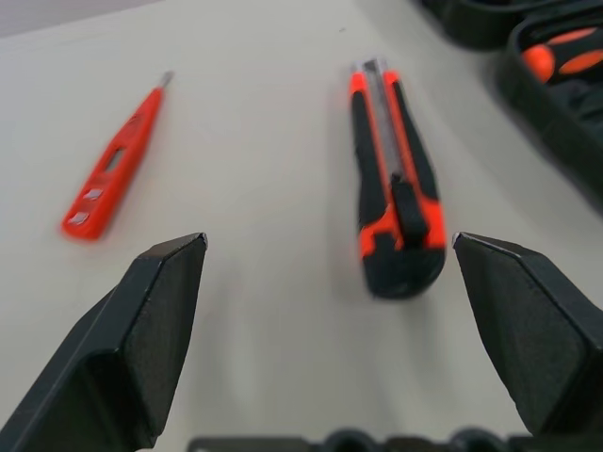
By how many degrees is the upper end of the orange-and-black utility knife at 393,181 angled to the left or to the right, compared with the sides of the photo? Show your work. Ends: upper 372,60; lower 413,297
Result: To the left by 10 deg
